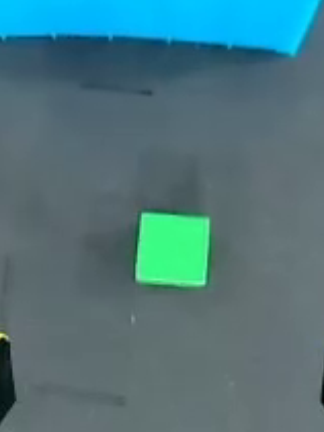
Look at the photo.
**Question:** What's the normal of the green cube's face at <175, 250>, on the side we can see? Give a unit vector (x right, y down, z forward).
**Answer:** [-0.02, -0.20, -0.98]

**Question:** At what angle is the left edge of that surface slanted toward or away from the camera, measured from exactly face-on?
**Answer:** 0°

